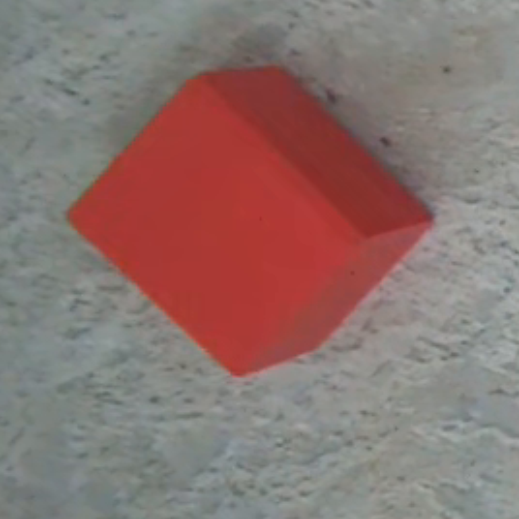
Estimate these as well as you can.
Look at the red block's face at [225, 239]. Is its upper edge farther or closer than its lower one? closer
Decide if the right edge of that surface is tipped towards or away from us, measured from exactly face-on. towards
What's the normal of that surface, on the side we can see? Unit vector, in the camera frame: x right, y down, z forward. [-0.62, 0.21, -0.76]
